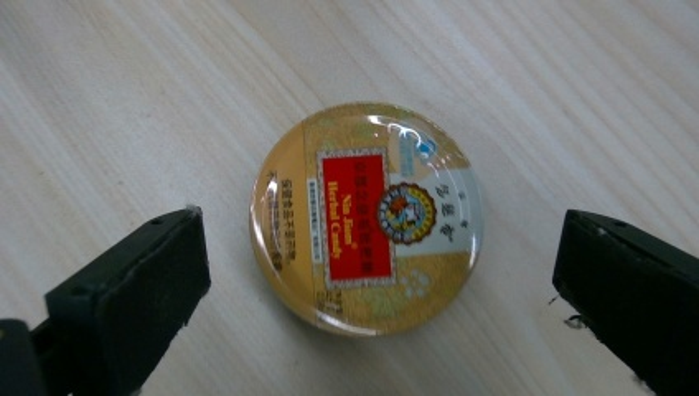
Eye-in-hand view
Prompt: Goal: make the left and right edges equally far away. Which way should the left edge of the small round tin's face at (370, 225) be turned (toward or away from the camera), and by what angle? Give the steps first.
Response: Normal (right, down, forward): x=0.01, y=-0.07, z=-1.00
Result: turn it 4 degrees away from the camera

